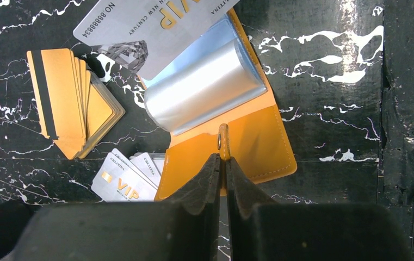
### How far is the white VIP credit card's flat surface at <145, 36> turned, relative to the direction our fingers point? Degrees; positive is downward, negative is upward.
7

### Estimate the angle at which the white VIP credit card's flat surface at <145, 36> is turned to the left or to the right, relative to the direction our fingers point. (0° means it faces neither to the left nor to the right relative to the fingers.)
22 degrees to the right

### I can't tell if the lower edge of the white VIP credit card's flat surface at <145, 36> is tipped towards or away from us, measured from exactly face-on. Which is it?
Away from us

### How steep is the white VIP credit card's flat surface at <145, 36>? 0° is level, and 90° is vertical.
57 degrees

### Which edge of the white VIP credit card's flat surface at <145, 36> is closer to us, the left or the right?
The left edge

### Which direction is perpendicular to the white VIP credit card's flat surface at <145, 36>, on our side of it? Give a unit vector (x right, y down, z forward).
[0.34, 0.77, -0.54]

